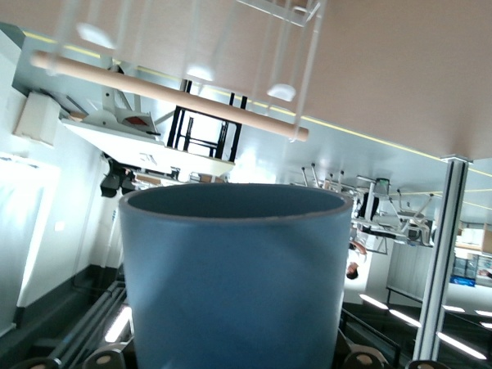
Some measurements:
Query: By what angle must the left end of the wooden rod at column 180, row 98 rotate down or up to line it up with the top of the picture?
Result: turn it 16° down
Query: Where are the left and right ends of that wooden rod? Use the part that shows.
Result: column 31, row 56 and column 296, row 132
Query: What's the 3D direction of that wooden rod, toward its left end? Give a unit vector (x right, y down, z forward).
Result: x=-0.96, y=-0.23, z=-0.17
